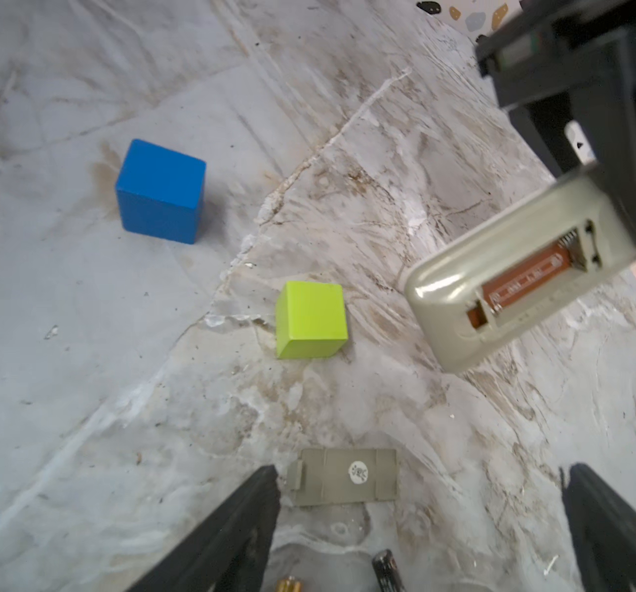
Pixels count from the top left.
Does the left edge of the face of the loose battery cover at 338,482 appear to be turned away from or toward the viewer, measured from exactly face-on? toward
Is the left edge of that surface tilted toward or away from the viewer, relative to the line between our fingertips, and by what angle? toward by 33°
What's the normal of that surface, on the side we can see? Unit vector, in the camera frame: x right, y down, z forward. x=0.31, y=-0.41, z=-0.86
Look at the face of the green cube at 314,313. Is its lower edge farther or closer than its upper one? closer
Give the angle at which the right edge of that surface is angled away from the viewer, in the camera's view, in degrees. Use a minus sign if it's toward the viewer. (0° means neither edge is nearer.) 18
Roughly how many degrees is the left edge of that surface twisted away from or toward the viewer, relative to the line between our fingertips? toward by 33°
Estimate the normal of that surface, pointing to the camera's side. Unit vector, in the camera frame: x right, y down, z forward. x=0.30, y=-0.42, z=-0.86
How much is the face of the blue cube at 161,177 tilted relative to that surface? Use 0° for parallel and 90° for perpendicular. 2°
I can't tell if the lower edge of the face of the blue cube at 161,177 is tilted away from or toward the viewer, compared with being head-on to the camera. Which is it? toward
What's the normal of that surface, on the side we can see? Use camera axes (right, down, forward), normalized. x=0.27, y=-0.40, z=-0.88
